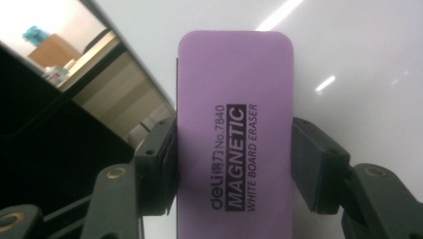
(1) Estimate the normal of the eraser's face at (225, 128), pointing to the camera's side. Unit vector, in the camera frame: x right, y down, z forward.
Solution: [-0.09, 0.02, -1.00]
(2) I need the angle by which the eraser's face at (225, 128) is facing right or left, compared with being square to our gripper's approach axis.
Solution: Left by 5 degrees.
